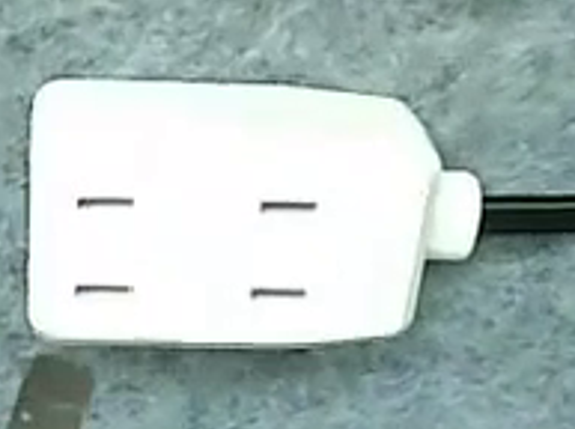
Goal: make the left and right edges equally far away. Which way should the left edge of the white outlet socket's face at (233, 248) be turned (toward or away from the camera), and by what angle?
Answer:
turn it 7 degrees away from the camera
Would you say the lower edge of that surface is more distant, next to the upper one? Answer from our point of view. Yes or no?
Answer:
yes
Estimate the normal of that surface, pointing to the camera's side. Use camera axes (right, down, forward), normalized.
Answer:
(0.15, 0.35, -0.92)
